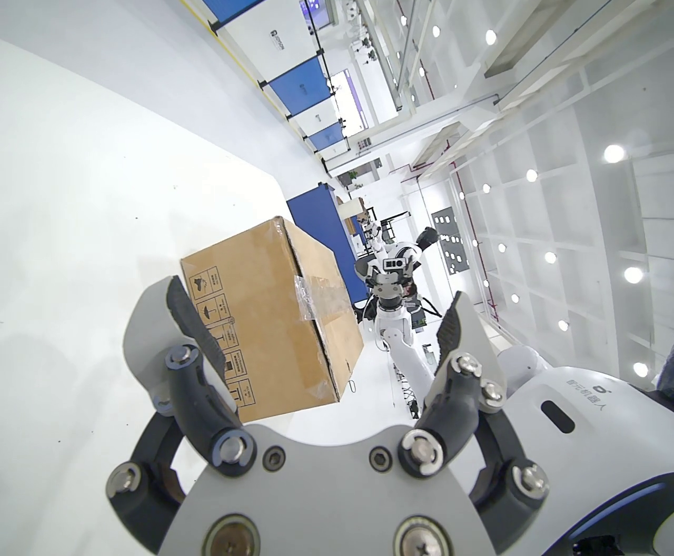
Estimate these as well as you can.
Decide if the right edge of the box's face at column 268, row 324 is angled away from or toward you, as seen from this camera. toward
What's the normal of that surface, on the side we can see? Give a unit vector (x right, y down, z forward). x=-0.16, y=-0.05, z=-0.99
